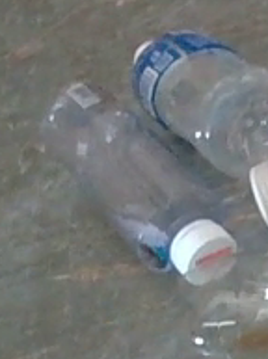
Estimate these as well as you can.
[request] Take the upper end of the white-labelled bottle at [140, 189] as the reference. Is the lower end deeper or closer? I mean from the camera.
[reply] closer
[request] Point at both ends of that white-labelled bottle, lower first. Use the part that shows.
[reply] [221, 277] and [55, 96]
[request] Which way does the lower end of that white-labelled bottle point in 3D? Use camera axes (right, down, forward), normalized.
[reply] x=0.47, y=0.53, z=-0.70
